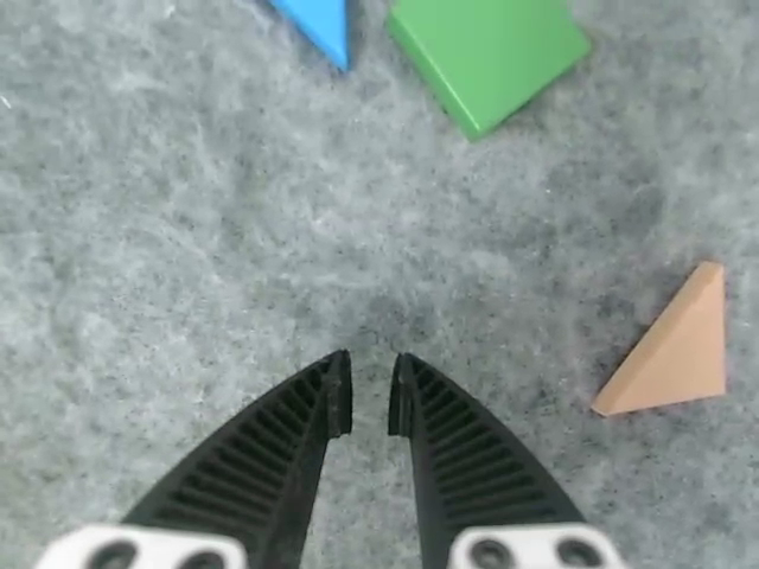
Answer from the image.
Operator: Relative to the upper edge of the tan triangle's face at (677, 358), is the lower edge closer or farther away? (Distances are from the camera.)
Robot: Farther away
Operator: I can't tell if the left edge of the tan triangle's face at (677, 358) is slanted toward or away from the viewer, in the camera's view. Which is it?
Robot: Toward
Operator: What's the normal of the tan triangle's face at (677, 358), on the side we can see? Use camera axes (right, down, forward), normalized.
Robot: x=0.11, y=0.12, z=-0.99
